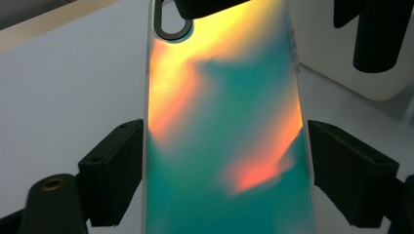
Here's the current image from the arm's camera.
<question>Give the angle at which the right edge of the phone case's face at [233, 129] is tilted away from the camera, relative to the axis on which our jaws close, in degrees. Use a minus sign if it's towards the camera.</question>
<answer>0</answer>
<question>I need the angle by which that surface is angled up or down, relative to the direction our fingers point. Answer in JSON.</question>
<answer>{"direction": "up", "degrees": 25}</answer>
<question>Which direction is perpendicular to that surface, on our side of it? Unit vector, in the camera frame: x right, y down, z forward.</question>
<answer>[0.00, -0.13, -0.99]</answer>
